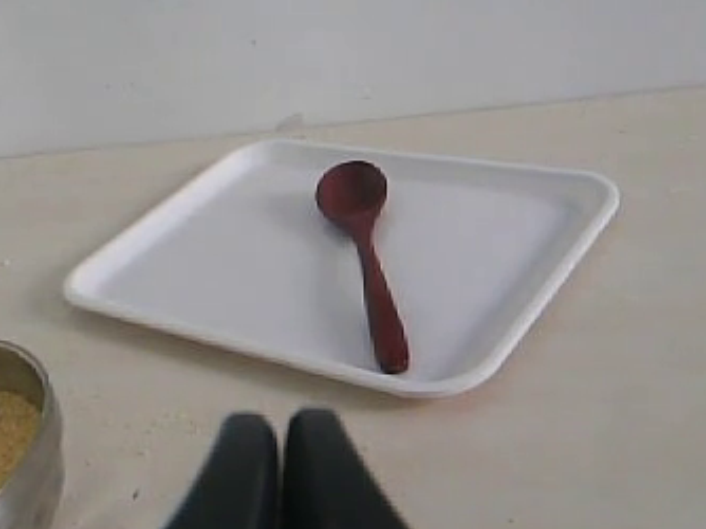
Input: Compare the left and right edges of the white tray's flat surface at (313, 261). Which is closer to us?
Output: the right edge
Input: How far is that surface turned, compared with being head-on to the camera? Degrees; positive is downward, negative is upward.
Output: -58
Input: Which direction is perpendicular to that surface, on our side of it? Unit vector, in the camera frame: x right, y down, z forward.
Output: [-0.18, -0.83, -0.52]
